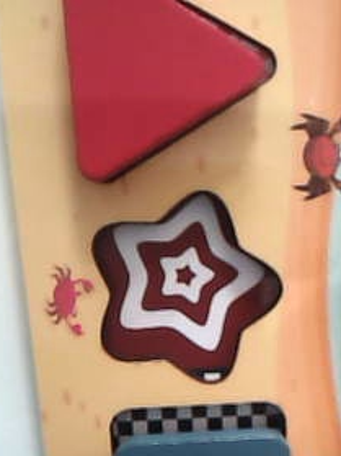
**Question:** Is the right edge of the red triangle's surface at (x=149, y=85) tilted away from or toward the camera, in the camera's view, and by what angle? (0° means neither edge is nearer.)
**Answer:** 5 degrees toward

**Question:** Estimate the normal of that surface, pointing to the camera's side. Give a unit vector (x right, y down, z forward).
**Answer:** (-0.07, 0.03, -1.00)

